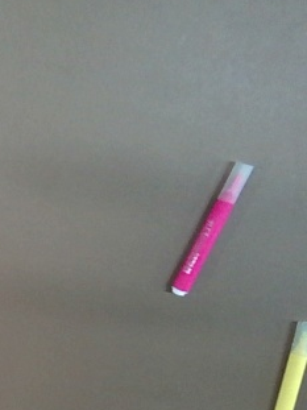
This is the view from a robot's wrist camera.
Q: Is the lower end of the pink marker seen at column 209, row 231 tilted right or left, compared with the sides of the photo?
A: Left
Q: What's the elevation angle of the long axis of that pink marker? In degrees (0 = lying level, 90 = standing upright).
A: 1°
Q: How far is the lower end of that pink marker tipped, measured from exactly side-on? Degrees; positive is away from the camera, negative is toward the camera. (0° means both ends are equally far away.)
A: 5
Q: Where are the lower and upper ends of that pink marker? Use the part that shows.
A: column 176, row 294 and column 245, row 163
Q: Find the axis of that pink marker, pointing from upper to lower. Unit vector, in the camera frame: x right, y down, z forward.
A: (-0.37, 0.93, 0.08)
